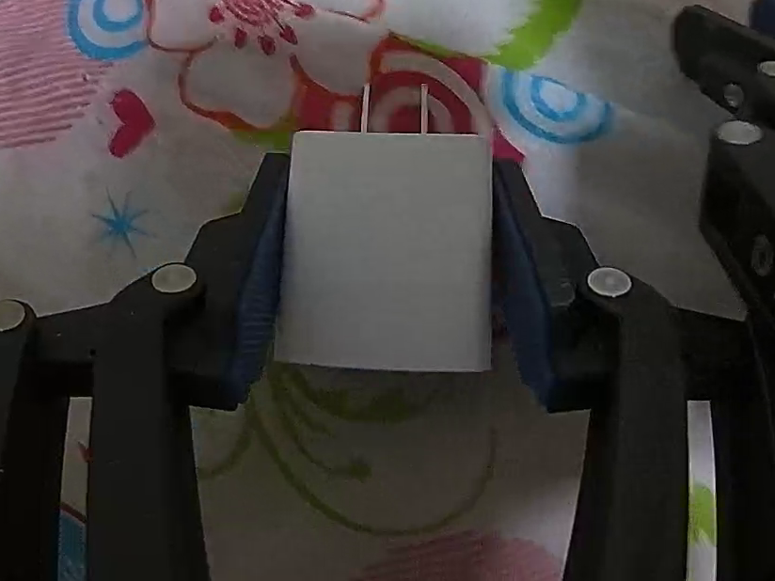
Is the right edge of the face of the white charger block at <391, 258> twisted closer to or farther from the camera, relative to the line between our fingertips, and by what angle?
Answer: Closer to the camera by 5 degrees
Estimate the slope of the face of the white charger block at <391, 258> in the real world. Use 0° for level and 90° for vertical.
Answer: 9 degrees
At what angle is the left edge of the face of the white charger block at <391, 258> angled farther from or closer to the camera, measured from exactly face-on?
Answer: Farther from the camera by 3 degrees
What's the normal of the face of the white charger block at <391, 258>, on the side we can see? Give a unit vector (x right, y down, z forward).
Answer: [-0.06, 0.04, -1.00]
